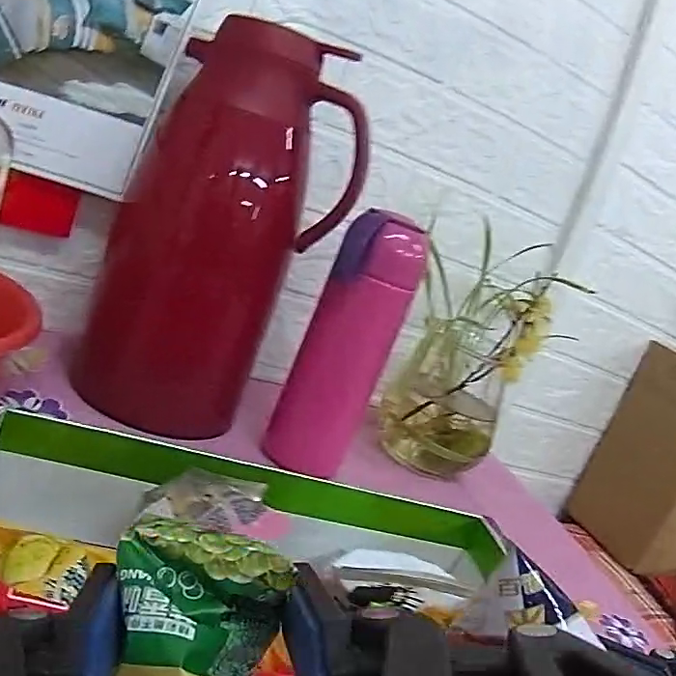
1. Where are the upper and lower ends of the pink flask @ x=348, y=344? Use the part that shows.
x=404, y=217 and x=290, y=471
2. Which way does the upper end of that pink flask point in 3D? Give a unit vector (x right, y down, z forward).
x=0.39, y=-0.88, z=-0.27
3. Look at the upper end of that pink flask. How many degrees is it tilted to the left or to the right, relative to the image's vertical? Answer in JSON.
{"direction": "right", "degrees": 24}
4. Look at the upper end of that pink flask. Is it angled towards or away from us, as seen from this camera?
Towards
